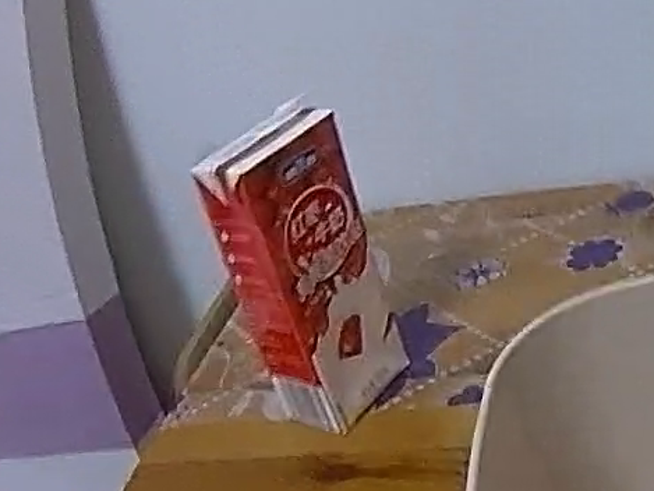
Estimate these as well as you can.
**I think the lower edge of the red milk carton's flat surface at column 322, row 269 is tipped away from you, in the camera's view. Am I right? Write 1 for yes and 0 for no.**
1

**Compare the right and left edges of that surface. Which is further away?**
Right.

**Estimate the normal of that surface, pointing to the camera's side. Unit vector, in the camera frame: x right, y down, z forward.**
(0.69, 0.11, -0.72)

